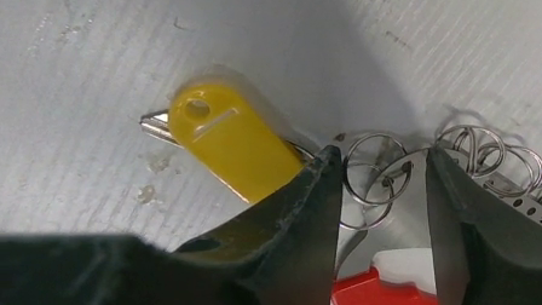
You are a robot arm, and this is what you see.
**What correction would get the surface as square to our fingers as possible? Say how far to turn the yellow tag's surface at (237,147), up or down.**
turn it 25 degrees down

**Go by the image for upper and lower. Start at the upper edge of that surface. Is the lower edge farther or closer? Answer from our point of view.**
farther

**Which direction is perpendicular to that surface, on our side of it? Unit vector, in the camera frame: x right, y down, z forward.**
(0.07, 0.51, -0.86)

